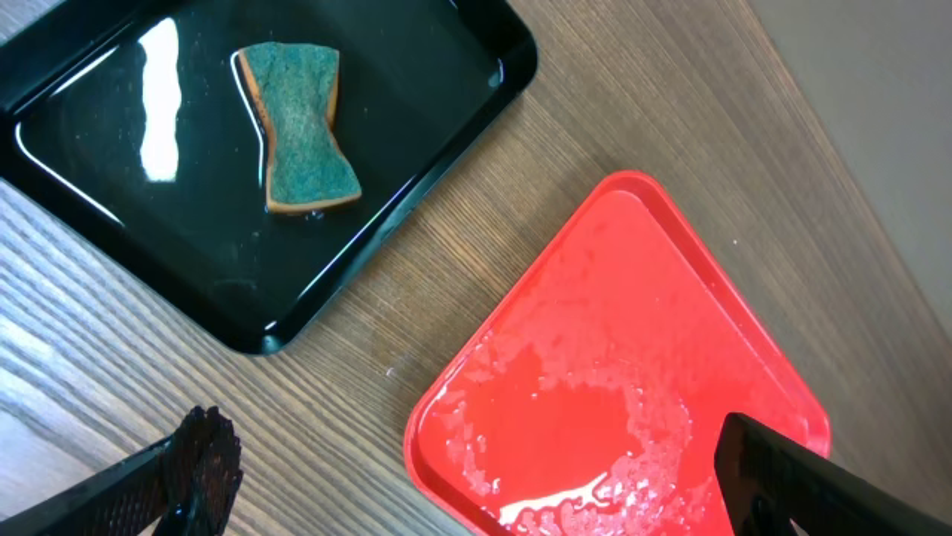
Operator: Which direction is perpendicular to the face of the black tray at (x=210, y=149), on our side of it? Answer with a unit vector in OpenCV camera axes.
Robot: (0.38, 0.03, -0.92)
